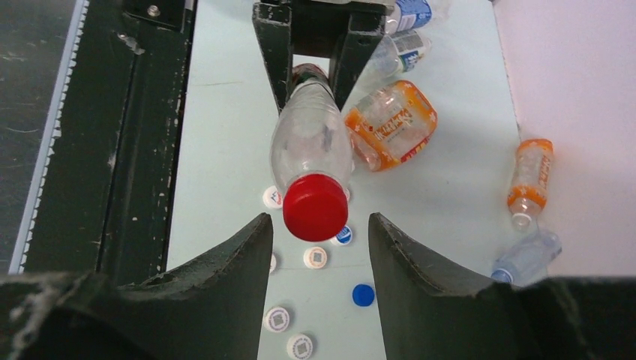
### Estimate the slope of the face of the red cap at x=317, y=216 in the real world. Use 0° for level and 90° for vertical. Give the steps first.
Normal (right, down, forward): (0.05, 0.44, -0.90)
Up: (0.43, -0.26, -0.87)
Result: 47°

